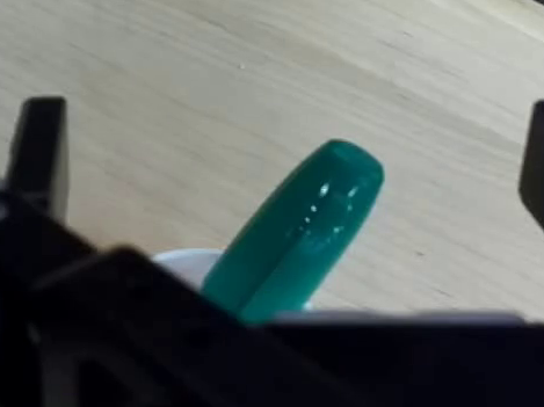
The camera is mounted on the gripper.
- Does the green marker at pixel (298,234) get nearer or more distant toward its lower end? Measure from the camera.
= More distant.
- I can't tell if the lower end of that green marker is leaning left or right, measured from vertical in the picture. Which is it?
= Left.
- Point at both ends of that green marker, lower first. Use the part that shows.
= (233,320) and (362,148)
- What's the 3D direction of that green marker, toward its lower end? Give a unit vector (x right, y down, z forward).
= x=-0.56, y=0.77, z=0.30
